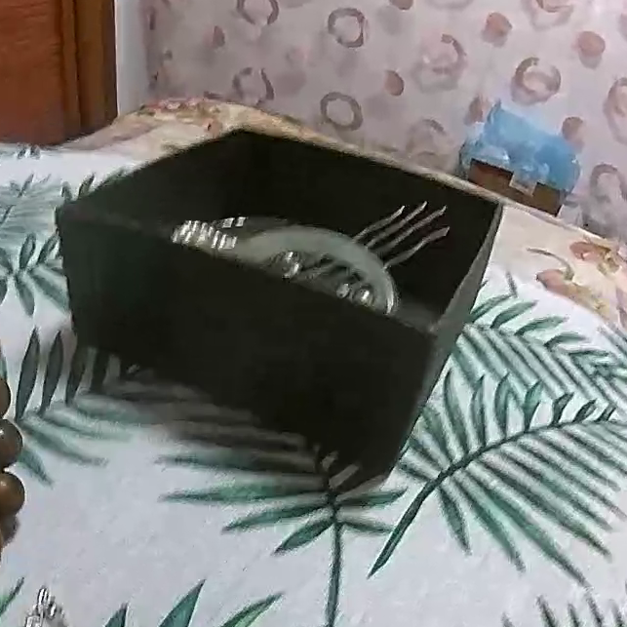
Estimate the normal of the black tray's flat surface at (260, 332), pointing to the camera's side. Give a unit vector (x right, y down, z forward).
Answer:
[-0.41, 0.46, -0.79]
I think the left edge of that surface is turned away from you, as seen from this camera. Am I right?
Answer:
Yes.
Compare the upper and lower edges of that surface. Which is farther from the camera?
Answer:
Lower.
